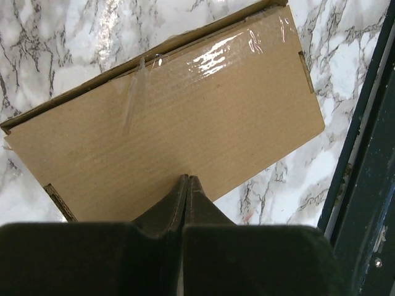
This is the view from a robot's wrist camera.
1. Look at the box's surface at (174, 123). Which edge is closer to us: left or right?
left
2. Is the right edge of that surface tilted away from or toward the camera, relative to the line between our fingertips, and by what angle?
away by 17 deg
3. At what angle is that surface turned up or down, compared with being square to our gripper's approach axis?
up by 40 deg
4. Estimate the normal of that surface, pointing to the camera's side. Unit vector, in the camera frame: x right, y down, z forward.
[0.28, 0.15, -0.95]
